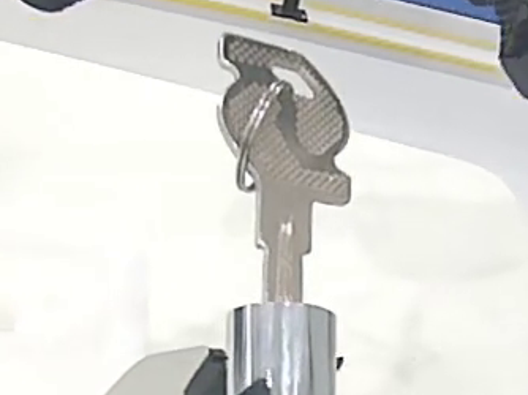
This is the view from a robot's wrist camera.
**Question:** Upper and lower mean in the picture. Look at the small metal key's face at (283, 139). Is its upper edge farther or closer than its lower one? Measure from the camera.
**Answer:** Farther.

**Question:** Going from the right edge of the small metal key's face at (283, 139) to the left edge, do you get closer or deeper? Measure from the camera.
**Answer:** Closer.

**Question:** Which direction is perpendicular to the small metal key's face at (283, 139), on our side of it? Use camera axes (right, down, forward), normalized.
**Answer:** (0.28, -0.28, -0.92)

